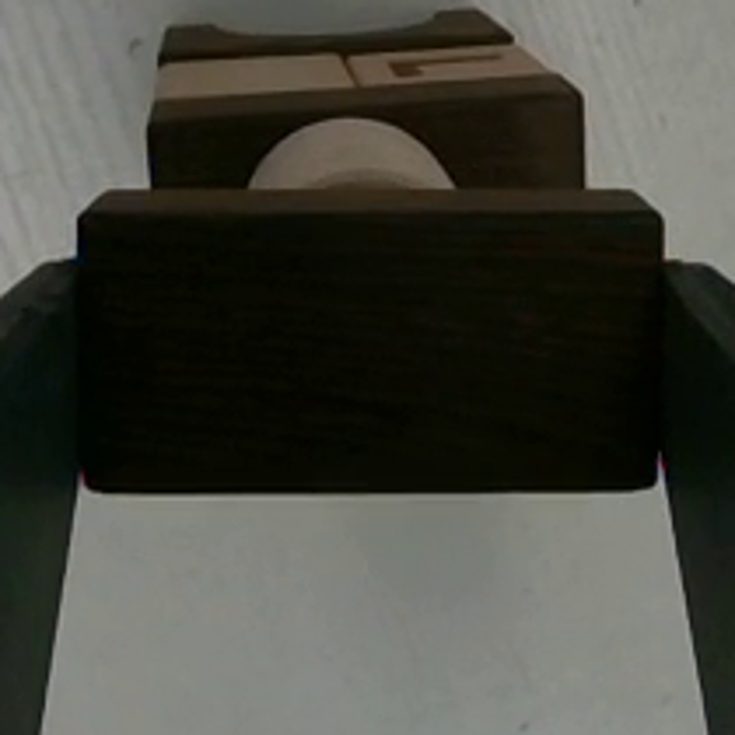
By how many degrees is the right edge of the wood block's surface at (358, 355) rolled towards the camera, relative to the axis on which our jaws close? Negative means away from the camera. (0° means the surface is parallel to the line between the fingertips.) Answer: -1
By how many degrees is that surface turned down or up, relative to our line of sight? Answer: Down by 17°
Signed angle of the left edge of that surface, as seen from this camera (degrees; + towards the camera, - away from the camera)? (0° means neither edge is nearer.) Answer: 0
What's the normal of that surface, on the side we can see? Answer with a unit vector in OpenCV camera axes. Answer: x=0.00, y=0.30, z=-0.95
